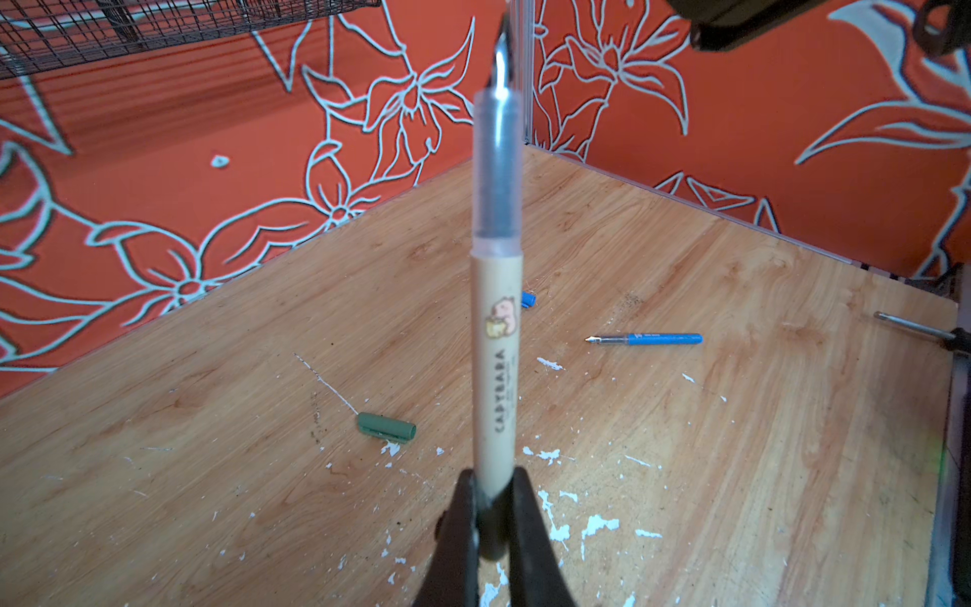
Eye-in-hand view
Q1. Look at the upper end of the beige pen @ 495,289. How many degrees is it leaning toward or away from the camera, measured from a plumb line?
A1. 30 degrees away from the camera

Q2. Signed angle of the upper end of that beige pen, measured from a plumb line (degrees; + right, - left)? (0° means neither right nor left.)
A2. 6

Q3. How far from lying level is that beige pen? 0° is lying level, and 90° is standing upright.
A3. 60 degrees

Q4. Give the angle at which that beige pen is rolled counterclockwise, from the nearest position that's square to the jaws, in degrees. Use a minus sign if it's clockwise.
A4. 0

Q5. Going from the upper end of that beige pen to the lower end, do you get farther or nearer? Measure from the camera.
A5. Farther

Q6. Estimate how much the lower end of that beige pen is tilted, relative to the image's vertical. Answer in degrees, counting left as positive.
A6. 0

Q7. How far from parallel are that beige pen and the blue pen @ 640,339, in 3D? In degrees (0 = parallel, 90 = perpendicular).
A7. 87 degrees

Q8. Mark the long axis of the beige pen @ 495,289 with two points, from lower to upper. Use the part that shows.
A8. 493,559 and 497,14

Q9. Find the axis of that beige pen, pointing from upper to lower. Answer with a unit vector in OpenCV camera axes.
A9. x=0.00, y=0.96, z=0.28

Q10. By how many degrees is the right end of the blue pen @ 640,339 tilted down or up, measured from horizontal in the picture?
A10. 1 degree up

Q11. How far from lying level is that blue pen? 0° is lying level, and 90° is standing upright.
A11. 2 degrees

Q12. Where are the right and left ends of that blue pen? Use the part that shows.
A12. 702,338 and 585,340

